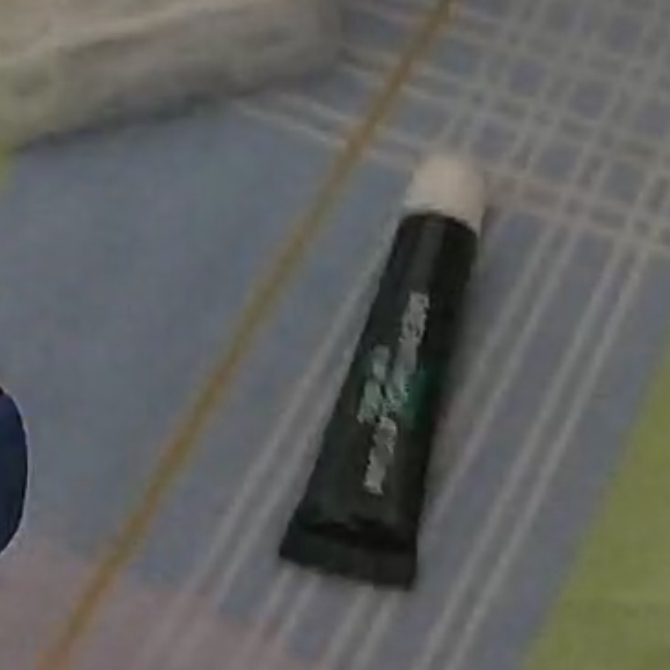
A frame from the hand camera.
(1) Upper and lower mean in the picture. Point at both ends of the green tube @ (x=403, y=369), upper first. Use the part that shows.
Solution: (x=459, y=157) and (x=347, y=580)
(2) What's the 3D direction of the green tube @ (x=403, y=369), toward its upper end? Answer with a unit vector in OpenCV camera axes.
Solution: [0.26, -0.90, 0.36]
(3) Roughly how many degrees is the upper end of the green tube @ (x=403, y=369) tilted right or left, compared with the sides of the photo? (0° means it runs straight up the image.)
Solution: 15° right.
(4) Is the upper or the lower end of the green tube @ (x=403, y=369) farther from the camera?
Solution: Upper.
